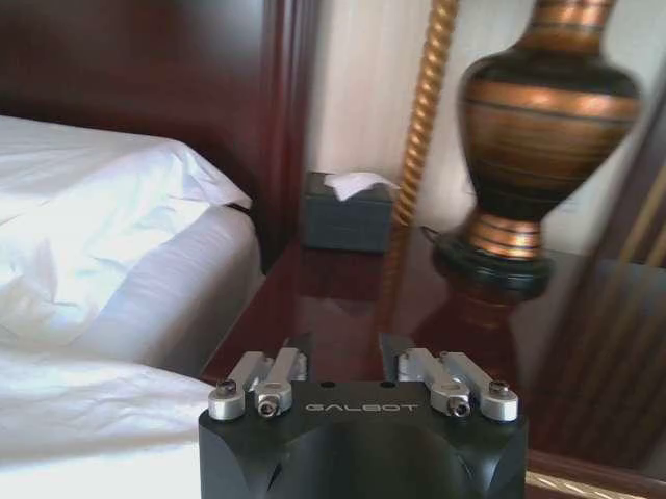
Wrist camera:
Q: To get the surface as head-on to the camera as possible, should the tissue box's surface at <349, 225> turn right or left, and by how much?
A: Turn it left by 2 deg.
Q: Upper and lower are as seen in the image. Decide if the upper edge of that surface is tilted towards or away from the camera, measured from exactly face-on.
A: Towards.
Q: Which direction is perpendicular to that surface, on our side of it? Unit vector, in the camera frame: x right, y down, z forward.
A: (0.00, 0.43, -0.90)
